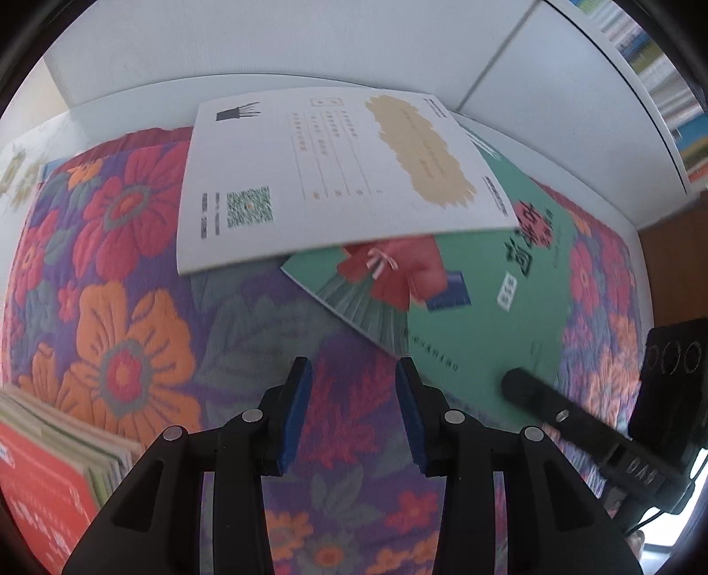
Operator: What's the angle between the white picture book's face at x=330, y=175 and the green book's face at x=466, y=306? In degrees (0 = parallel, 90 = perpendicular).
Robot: 3 degrees
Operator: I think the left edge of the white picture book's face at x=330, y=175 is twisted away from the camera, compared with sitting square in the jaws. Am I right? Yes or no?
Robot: No
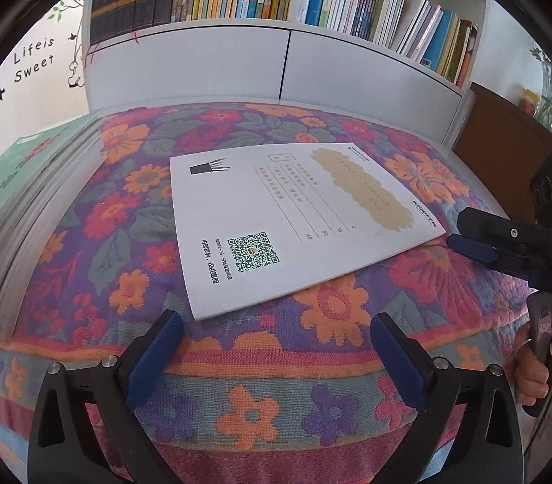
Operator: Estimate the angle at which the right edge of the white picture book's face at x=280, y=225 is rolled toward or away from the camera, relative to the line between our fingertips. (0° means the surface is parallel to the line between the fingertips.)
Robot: Away from the camera by 6 degrees
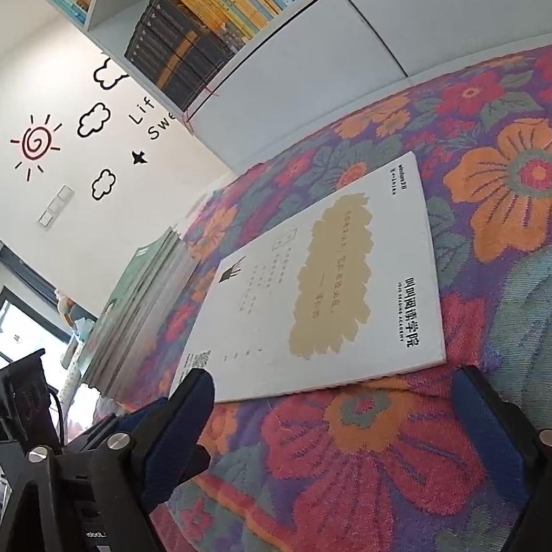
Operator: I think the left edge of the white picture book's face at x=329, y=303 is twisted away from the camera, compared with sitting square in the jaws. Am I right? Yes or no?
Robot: Yes
